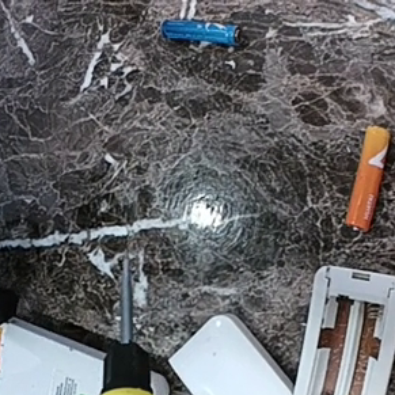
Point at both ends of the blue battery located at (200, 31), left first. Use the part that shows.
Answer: (161, 29) and (238, 36)
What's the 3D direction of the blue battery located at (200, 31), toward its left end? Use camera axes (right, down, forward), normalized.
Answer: [-0.85, -0.27, 0.46]
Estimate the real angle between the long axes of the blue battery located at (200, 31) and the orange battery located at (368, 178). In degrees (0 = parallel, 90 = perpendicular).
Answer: 85°
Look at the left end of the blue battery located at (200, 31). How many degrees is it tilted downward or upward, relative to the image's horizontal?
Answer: Upward by 5°
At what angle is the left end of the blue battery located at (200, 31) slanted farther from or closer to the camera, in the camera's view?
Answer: Farther from the camera by 31°
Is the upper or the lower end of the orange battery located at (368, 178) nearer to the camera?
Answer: The lower end
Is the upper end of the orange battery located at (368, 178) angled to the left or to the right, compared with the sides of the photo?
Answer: To the right
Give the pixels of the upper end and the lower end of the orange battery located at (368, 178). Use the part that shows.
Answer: (378, 127) and (357, 229)
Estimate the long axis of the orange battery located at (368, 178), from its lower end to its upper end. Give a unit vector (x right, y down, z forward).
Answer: [0.24, -0.97, 0.08]
